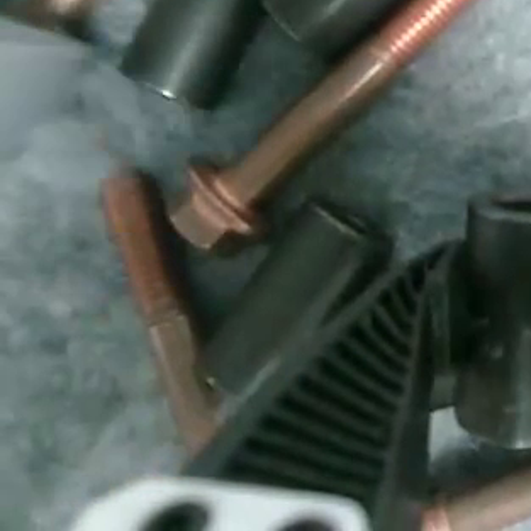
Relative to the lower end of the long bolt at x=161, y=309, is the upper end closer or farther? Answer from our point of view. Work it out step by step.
Ends: upper x=120, y=174; lower x=203, y=447
Axis, lower to upper (right, down, forward): x=-0.32, y=-0.93, z=0.16
Result: farther
